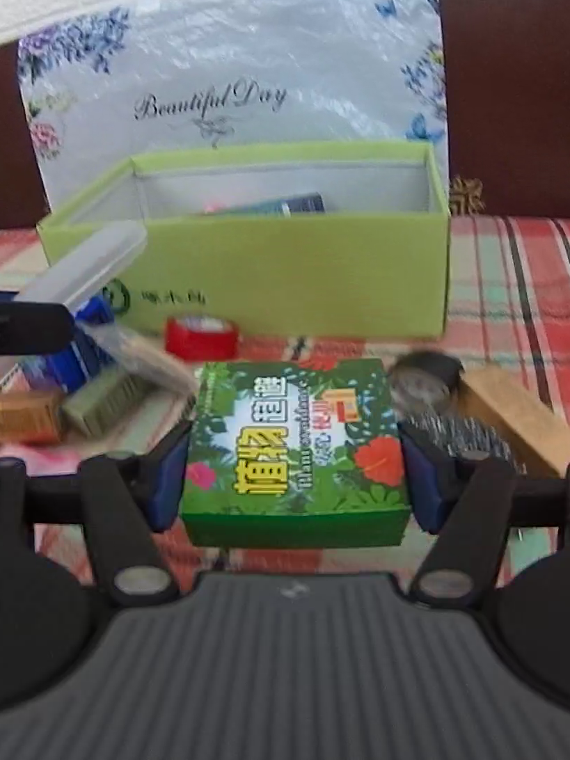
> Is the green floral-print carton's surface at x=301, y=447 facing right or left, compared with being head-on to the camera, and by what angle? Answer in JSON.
{"direction": "left", "degrees": 1}
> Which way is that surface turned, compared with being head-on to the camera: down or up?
up
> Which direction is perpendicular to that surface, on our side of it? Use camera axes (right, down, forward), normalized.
(-0.04, -0.73, -0.68)
